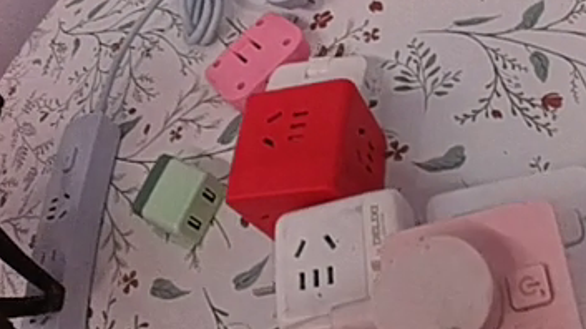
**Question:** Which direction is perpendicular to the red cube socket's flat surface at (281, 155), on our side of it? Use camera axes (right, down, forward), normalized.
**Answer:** (-0.44, -0.48, -0.76)

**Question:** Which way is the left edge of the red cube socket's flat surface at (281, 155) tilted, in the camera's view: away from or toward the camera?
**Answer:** away from the camera

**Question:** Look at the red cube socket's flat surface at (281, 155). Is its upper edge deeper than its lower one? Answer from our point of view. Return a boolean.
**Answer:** true

